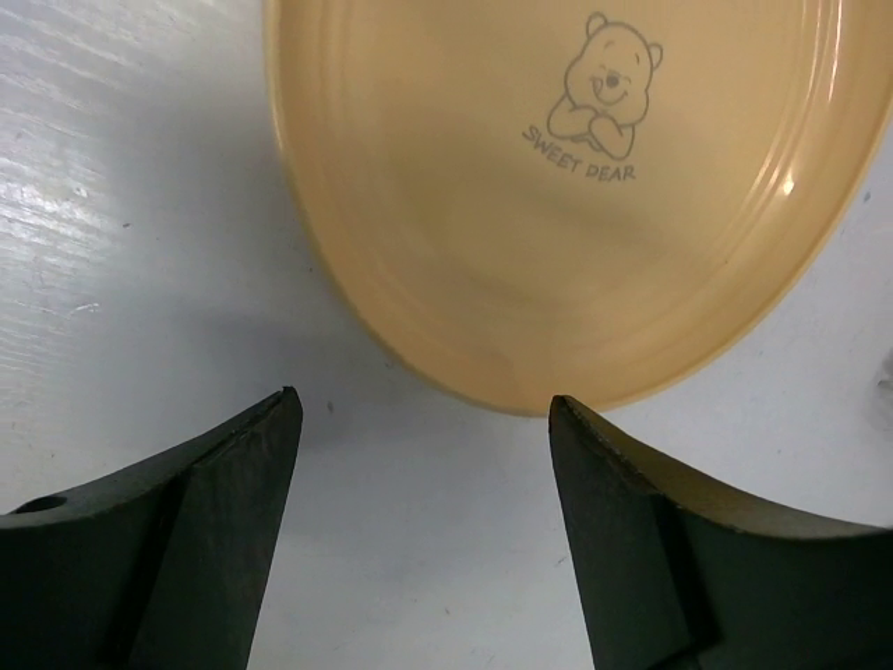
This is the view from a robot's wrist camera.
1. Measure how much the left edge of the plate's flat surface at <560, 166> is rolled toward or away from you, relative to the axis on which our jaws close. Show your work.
Normal (right, down, forward): x=0.36, y=0.40, z=-0.84
Line between the fingertips: x=1.00, y=0.01, z=0.00
Result: toward me by 22 deg
